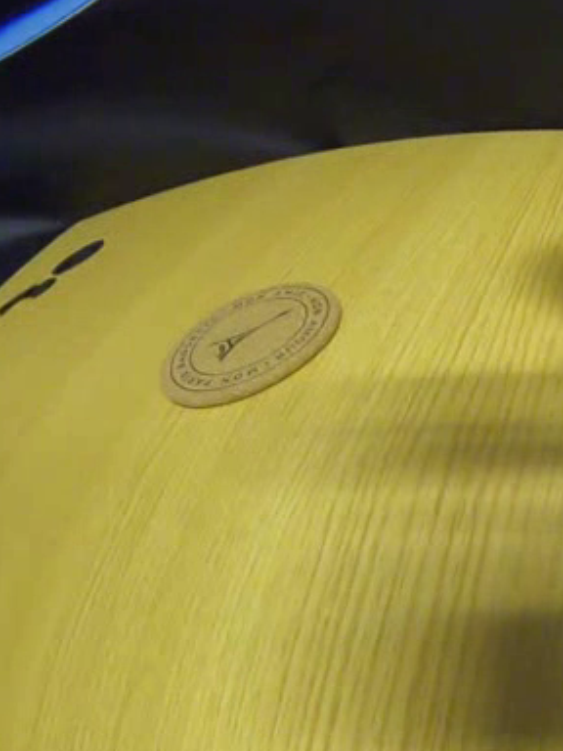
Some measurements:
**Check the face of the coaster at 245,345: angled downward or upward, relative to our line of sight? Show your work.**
Normal (right, down, forward): [-0.40, -0.71, -0.58]
Result: Upward

